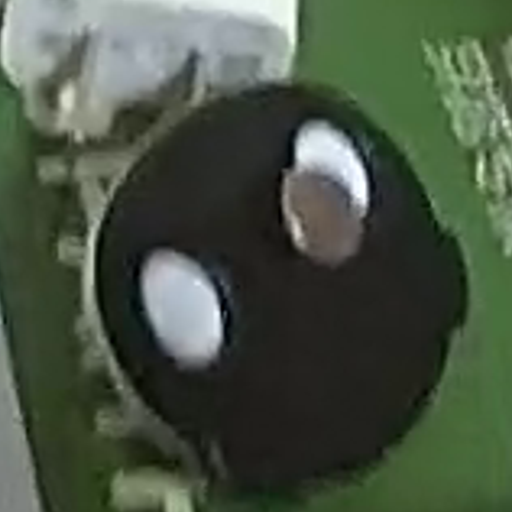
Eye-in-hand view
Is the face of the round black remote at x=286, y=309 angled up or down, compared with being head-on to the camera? up
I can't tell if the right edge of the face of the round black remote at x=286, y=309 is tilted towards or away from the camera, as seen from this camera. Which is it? away from the camera
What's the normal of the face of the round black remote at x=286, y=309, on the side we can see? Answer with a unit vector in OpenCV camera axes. x=0.58, y=-0.26, z=-0.77
